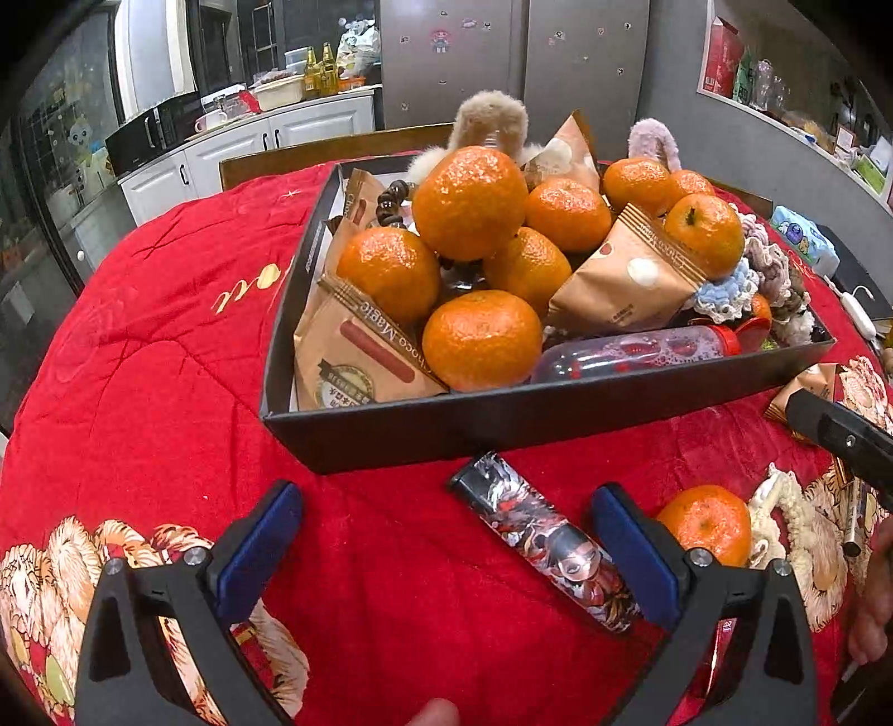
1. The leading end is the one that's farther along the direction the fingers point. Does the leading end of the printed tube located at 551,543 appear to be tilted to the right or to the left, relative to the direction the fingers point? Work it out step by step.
Ends: left 469,460; right 634,622
Axis, right to left (right, down, forward): [-0.65, -0.60, 0.47]
Fingers: [-0.01, -0.20, 0.98]
Result: left
